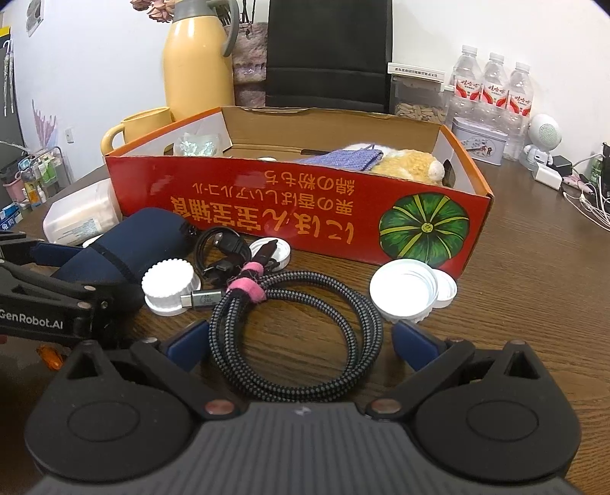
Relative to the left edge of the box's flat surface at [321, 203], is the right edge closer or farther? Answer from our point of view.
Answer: Closer.
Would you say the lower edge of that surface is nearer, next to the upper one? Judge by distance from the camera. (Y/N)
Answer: N
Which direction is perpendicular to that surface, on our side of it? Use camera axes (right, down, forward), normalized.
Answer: (-0.29, 0.60, -0.75)
